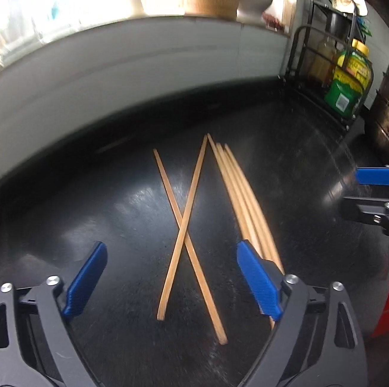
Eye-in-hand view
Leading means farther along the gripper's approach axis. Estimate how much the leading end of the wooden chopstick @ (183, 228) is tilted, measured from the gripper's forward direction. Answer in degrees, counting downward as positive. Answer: -42
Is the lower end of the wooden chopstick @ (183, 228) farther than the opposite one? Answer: No.
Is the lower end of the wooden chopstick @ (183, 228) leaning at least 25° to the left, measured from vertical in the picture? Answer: No.
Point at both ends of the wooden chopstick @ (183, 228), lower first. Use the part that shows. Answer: (157, 319) and (205, 135)
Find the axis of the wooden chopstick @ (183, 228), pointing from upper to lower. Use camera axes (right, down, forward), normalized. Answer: [-0.19, 0.81, -0.55]
